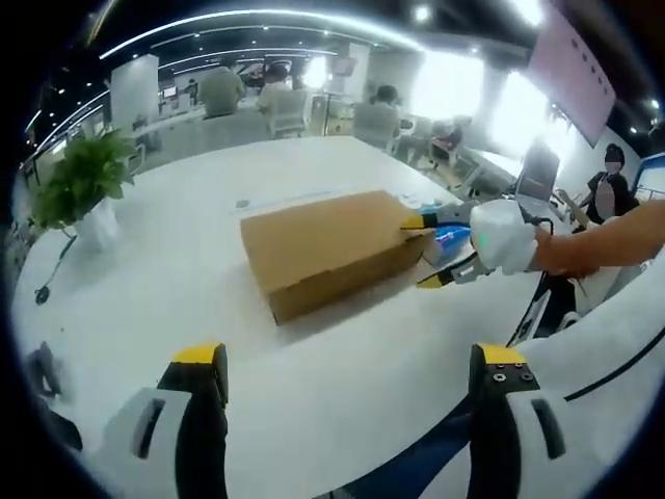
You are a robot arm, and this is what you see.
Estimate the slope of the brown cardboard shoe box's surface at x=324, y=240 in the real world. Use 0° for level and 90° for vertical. 3 deg
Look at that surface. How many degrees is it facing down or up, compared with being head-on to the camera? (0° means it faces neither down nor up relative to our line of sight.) 46 deg up
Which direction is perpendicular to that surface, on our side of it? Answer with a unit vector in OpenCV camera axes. (0.11, -0.69, -0.71)
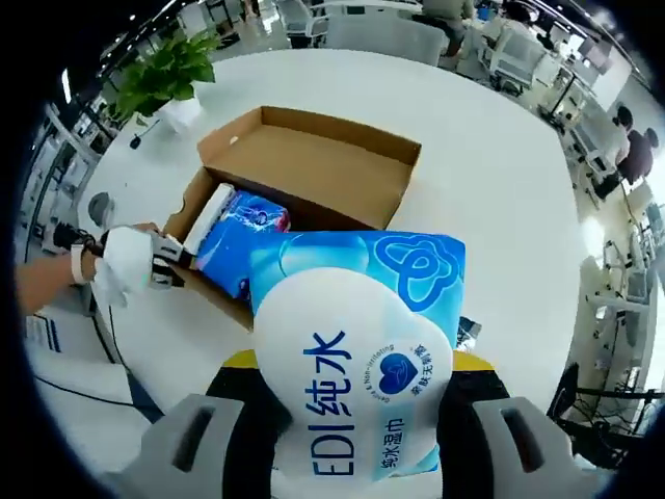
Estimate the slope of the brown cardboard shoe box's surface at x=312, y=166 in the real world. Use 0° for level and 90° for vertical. 16 deg
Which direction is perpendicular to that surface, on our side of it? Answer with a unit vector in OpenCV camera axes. (0.04, -0.53, -0.85)
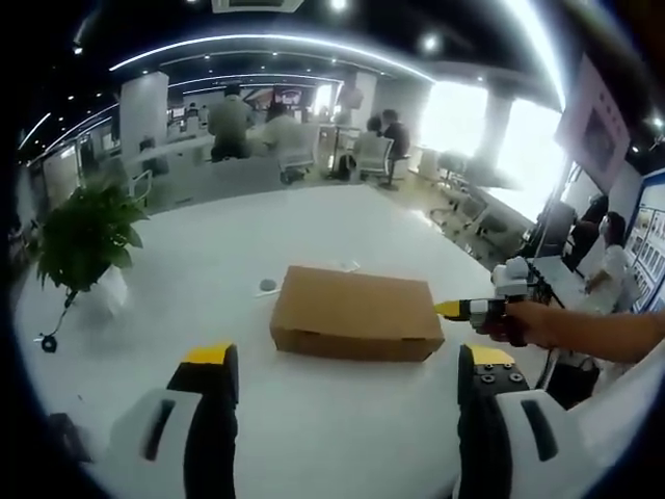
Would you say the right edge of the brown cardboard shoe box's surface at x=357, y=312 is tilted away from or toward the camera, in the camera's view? away
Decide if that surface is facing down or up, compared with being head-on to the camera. up
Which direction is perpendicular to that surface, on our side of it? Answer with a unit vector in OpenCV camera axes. (0.09, -0.80, -0.59)
